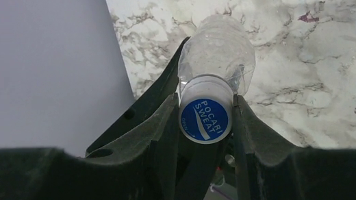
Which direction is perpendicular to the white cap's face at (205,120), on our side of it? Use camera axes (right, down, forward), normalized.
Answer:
x=-0.26, y=0.46, z=-0.85
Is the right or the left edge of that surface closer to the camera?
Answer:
Right.
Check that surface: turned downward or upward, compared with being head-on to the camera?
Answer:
Down.
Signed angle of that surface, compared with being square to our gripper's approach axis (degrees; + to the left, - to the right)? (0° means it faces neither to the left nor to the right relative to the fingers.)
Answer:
7
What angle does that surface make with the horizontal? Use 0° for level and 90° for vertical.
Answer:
33 degrees.
